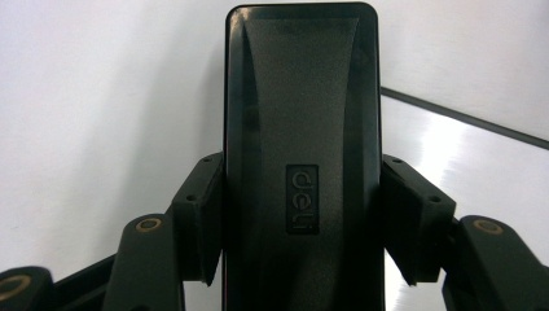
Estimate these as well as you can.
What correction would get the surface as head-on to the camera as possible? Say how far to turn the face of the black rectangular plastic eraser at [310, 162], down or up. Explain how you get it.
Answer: Normal (right, down, forward): x=-0.02, y=-0.06, z=-1.00
Result: turn it down by 2°
